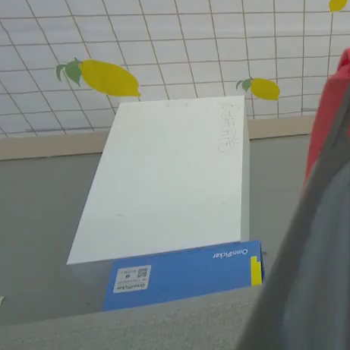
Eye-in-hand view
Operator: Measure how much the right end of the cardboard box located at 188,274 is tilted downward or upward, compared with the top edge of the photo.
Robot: upward by 11°
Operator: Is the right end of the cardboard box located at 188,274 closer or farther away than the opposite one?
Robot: closer
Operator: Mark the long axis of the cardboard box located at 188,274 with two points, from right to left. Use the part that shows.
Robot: 261,260 and 104,289
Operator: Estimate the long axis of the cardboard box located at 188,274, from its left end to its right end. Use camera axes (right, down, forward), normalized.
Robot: x=0.96, y=-0.09, z=-0.25
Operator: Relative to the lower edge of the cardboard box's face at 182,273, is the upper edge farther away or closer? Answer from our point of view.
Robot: farther away
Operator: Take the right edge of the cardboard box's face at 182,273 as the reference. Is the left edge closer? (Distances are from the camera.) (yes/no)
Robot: no
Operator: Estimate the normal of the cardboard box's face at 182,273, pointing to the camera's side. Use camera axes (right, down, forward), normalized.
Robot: x=-0.26, y=-0.61, z=-0.75
